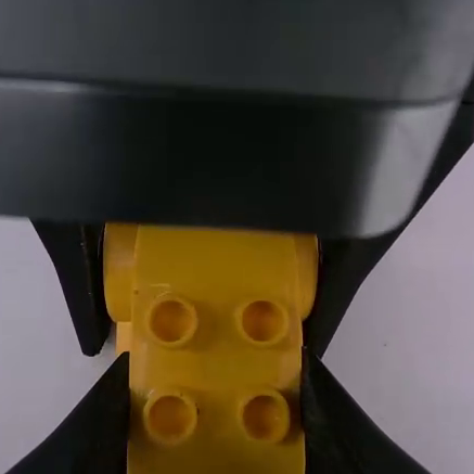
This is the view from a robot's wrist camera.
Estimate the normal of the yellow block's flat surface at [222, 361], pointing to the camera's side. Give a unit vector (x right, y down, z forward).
[0.10, -0.19, -0.98]
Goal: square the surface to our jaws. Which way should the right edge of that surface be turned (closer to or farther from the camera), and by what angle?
Turn it 3° closer to the camera
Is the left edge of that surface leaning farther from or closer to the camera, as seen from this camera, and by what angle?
4° closer
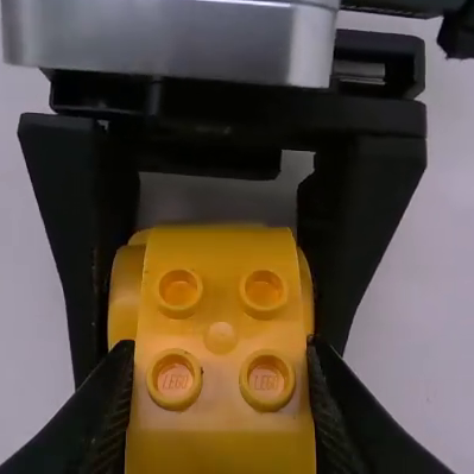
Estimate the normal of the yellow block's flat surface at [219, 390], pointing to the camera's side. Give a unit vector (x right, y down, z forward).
[0.04, -0.39, -0.92]
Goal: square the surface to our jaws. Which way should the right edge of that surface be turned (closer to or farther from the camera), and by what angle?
Turn it 1° closer to the camera
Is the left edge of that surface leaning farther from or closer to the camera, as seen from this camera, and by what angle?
1° closer
